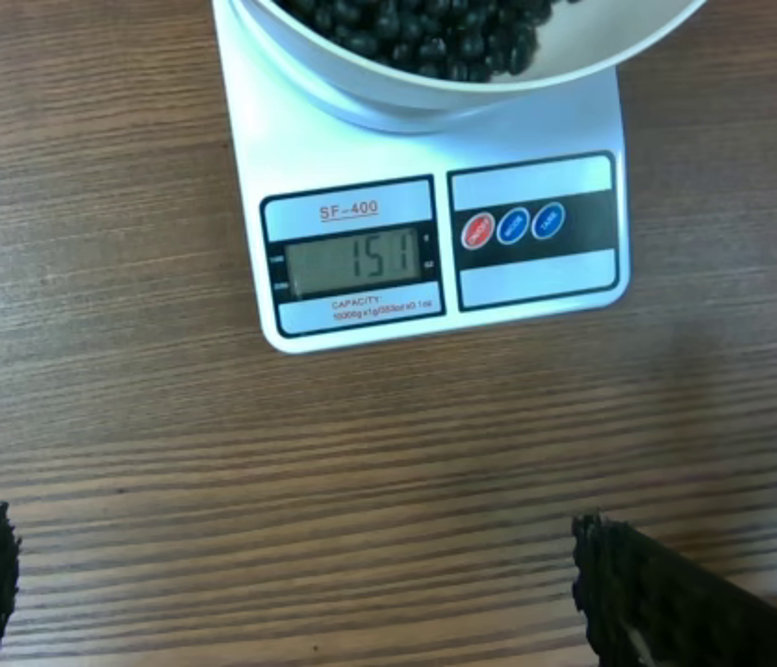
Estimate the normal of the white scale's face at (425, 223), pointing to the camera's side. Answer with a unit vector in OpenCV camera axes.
[0.19, 0.15, -0.97]

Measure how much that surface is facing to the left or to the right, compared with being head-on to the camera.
Right by 14°.

